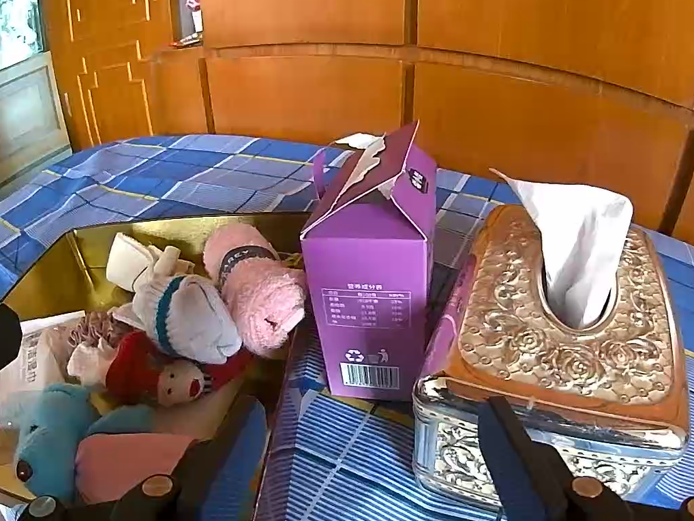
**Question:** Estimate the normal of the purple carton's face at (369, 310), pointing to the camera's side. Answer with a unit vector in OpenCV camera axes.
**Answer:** [-0.19, 0.55, -0.82]

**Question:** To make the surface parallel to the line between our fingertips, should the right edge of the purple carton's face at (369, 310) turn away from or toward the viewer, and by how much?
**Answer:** Turn it away from the viewer by 9 degrees

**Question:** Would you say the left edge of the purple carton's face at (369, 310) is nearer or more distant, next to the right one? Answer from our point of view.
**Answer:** More distant

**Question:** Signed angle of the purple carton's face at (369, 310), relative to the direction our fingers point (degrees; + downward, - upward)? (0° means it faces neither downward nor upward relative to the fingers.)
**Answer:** 23

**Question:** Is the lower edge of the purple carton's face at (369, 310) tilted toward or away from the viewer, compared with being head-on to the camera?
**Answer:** Away

